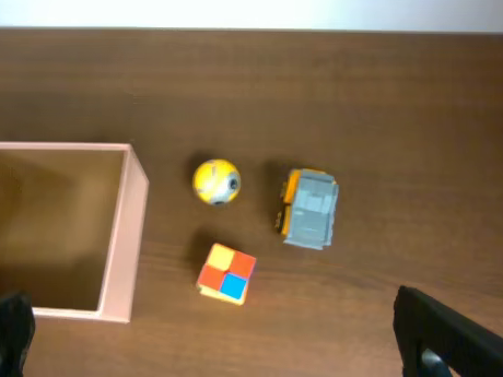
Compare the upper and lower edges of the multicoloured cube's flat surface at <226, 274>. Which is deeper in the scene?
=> Upper
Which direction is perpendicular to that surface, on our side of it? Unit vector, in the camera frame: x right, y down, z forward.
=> (0.06, -0.41, -0.91)
